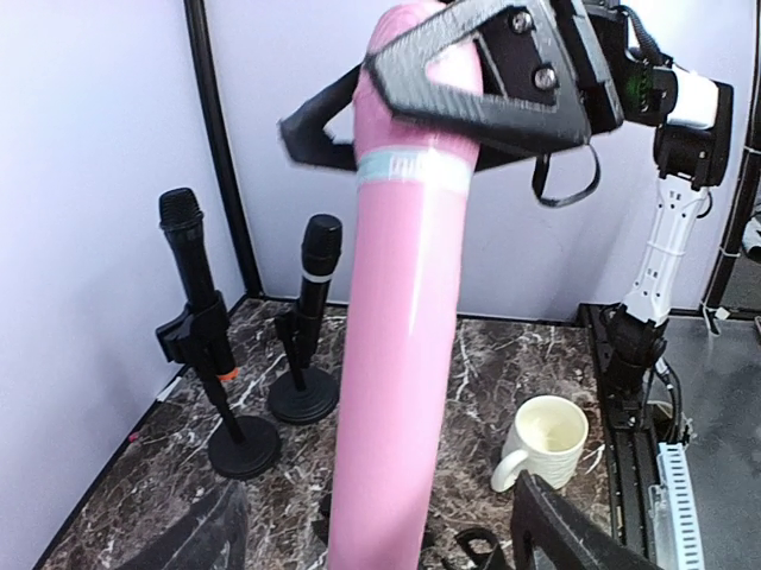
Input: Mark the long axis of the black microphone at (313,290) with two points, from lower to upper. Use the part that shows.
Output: (302,367) and (326,214)
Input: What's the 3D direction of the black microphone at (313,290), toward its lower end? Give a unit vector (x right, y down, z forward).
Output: [-0.22, 0.77, 0.60]
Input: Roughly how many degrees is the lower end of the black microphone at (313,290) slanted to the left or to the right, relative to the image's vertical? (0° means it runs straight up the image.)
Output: left by 9 degrees
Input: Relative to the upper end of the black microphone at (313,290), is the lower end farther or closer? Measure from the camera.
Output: farther
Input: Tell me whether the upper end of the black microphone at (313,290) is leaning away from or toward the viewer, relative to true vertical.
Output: toward
